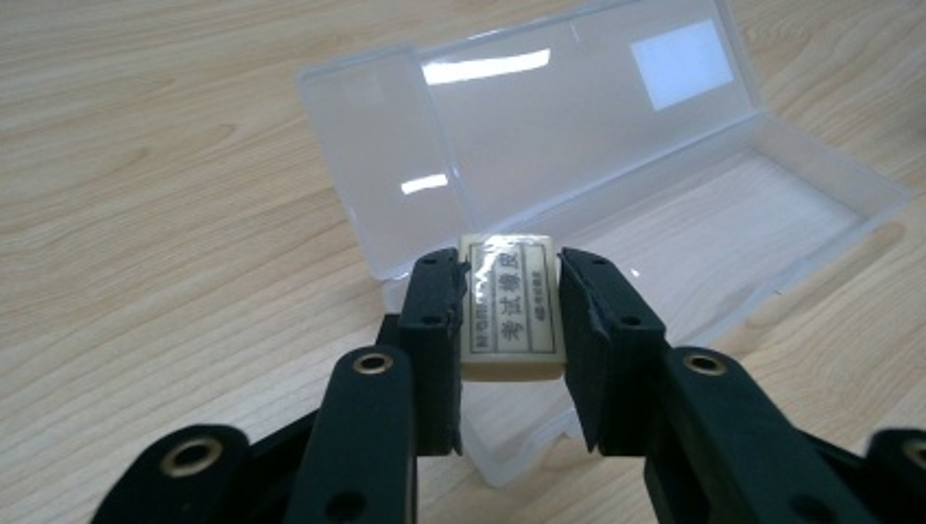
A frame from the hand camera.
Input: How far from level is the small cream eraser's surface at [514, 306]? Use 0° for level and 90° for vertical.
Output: 5°
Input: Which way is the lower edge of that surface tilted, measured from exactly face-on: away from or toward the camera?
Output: Toward the camera
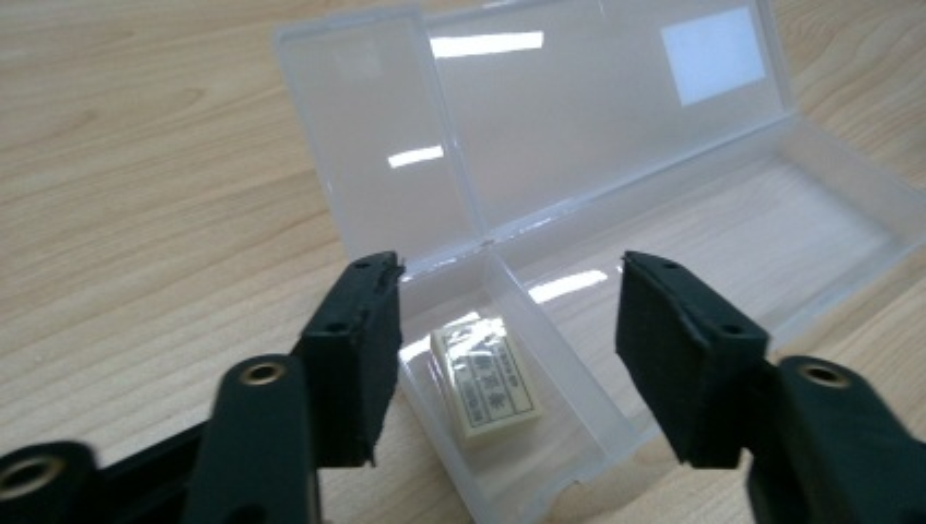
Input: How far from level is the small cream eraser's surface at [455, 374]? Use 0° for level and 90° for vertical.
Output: 3°
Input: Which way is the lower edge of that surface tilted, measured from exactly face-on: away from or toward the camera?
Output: Toward the camera
